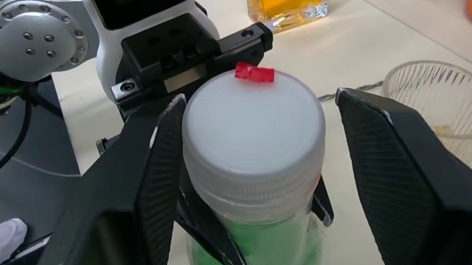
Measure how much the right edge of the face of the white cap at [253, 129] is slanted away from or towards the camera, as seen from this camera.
0°.
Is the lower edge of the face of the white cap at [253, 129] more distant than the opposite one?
No.
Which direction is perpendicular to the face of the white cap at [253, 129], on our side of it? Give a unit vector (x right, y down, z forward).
[-0.04, -0.55, -0.83]
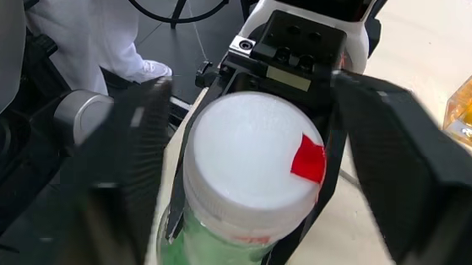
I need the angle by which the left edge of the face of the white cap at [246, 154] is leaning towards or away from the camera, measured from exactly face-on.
Towards by 8°.
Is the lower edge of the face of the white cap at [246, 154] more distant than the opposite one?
No.
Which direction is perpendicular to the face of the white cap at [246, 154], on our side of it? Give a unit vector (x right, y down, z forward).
[0.10, -0.45, -0.89]
